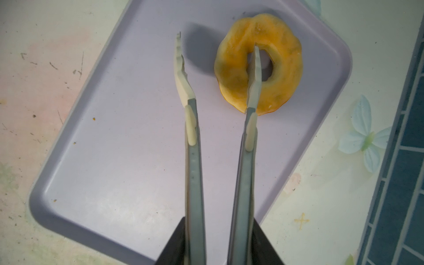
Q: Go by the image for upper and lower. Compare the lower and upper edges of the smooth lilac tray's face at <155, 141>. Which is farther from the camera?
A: Lower
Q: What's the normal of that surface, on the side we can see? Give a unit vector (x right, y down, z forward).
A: (0.10, 0.09, -0.99)
